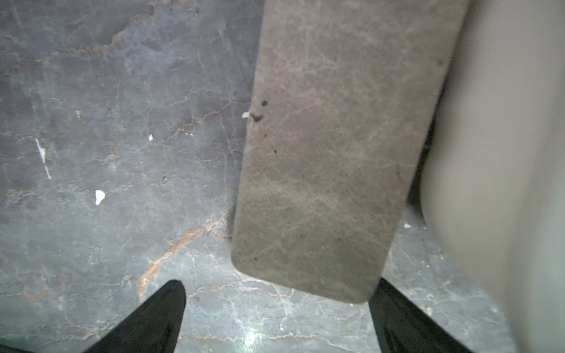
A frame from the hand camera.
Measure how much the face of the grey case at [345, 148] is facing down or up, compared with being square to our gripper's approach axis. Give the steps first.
Normal (right, down, forward): (-0.12, 0.19, -0.97)
Fingers: (-0.02, -0.45, 0.89)
Result: Up by 16 degrees
